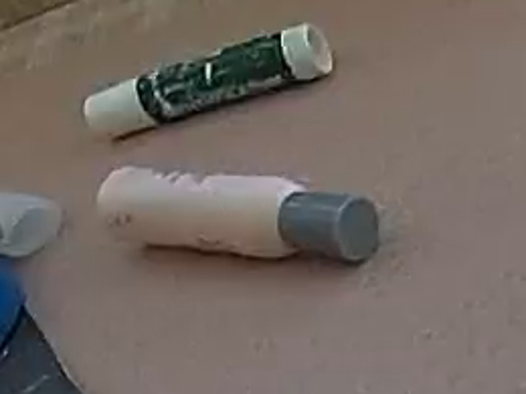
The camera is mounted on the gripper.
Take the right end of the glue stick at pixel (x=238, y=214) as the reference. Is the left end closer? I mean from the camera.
no
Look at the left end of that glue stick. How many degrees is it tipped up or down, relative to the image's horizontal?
6° up
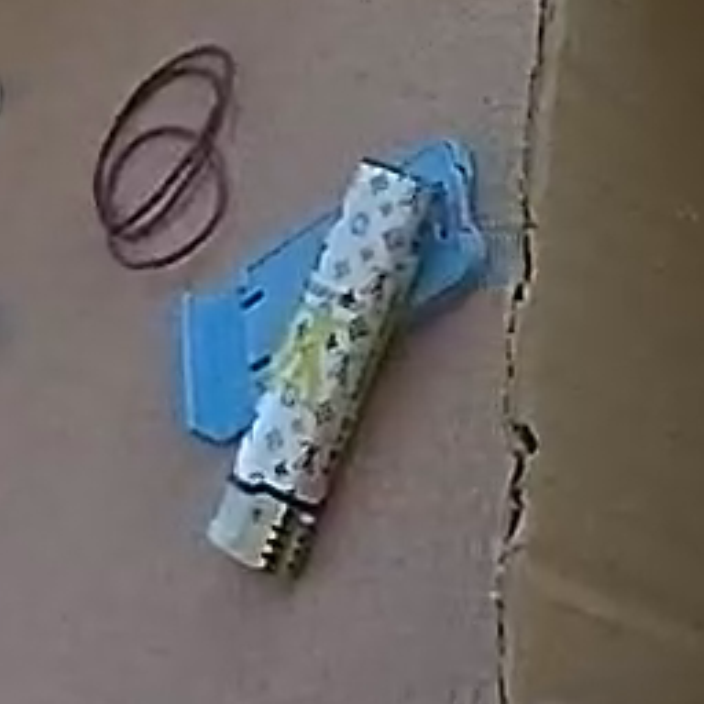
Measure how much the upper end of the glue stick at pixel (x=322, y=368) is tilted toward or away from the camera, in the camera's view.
3° toward the camera
